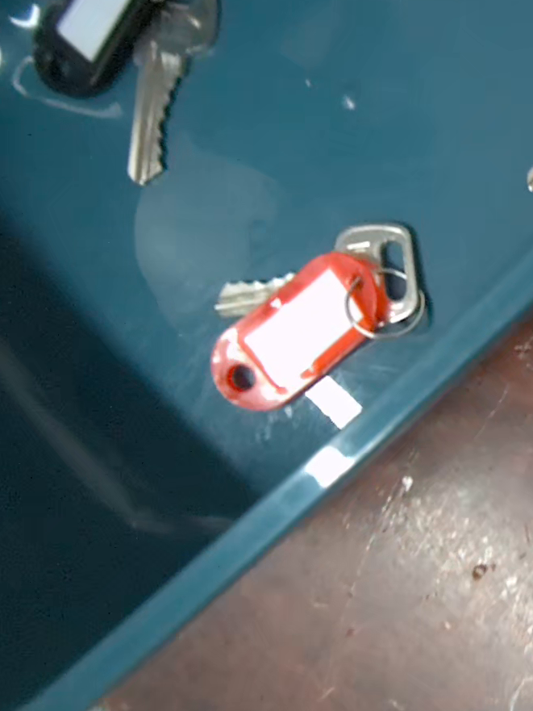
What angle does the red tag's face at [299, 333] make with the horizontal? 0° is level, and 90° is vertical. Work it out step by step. Normal (right, down, forward): [-0.63, 0.09, -0.77]
Up: [-0.59, 0.04, -0.81]
Result: 4 degrees.
